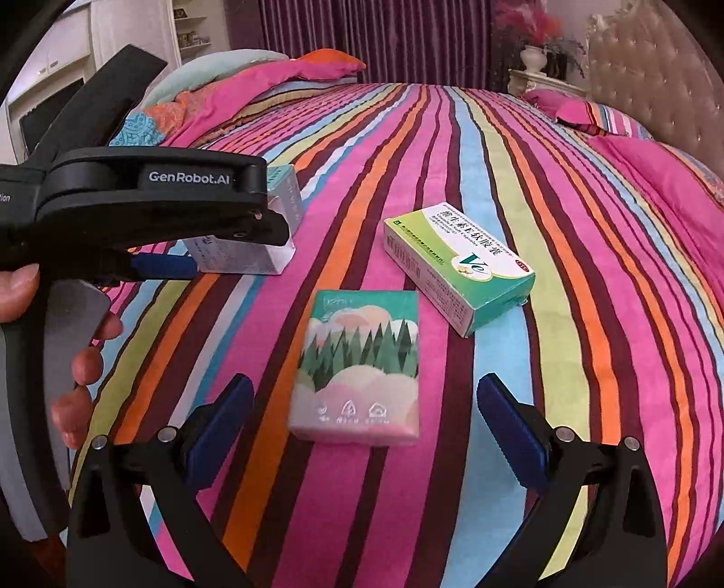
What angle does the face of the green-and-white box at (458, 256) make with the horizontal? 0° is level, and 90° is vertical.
0°
